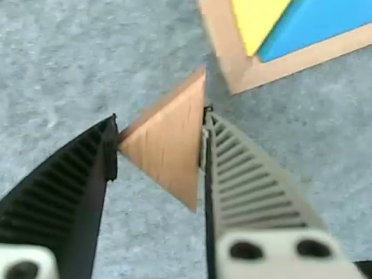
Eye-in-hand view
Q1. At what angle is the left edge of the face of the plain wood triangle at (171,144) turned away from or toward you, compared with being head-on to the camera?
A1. Toward by 4°

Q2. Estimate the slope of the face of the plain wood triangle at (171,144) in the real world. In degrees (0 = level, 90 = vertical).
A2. 17°

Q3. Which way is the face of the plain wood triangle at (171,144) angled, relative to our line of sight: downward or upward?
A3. Down

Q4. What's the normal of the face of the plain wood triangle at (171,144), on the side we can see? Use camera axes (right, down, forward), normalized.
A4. (0.09, 0.50, -0.86)

